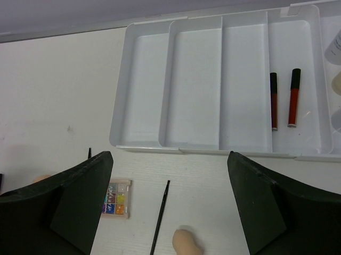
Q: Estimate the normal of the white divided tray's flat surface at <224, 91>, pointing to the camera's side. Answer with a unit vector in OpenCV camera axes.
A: (-0.25, -0.25, -0.93)
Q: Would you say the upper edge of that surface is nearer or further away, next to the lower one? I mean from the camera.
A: Further away.
